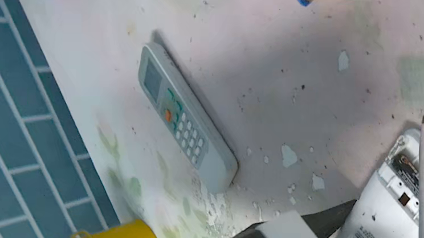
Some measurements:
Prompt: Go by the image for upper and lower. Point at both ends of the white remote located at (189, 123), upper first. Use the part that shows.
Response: (141, 45) and (228, 188)

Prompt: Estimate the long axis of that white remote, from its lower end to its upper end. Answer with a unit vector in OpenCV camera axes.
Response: x=-0.44, y=-0.80, z=0.40

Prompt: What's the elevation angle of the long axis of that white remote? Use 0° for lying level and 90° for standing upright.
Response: 0 degrees

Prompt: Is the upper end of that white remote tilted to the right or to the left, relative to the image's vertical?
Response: left

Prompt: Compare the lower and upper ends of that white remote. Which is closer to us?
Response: lower

